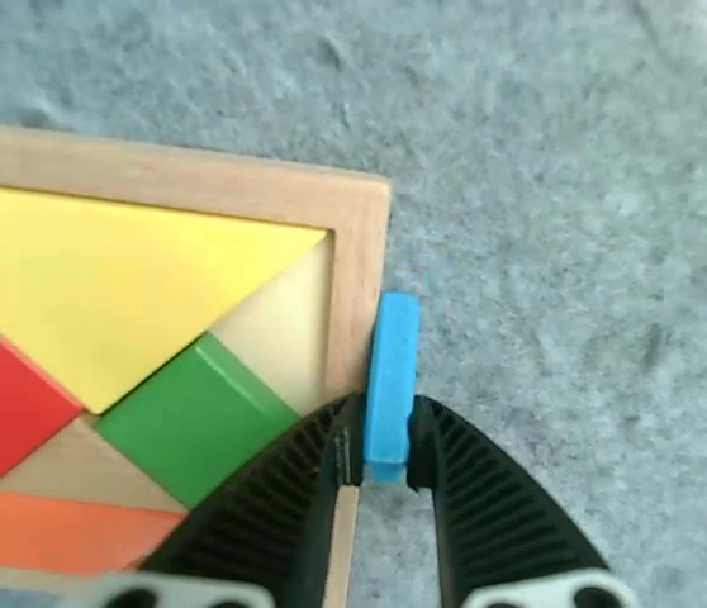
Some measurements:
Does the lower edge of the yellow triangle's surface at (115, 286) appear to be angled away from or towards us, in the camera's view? Away.
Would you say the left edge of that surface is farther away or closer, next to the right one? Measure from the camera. Farther away.
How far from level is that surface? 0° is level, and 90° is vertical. 1 deg.
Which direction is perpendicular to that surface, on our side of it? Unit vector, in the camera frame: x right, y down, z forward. x=-0.09, y=0.40, z=-0.91
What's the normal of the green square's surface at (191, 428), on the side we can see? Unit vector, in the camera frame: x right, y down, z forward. x=-0.13, y=0.33, z=-0.94
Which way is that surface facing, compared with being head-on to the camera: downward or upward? Down.
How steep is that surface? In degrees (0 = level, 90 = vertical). 4 deg.
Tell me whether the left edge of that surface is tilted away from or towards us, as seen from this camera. Away.
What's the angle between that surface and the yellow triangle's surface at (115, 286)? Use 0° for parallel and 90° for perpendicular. 5 deg.
